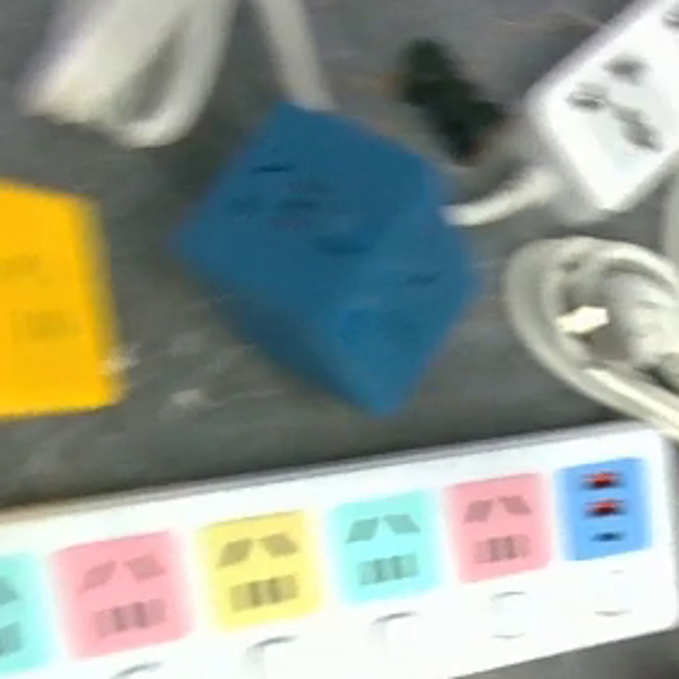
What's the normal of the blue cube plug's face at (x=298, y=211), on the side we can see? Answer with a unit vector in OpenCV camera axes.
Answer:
(-0.30, -0.48, -0.82)
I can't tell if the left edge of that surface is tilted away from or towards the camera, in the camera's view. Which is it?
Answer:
away
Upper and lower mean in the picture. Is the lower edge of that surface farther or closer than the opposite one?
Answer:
closer
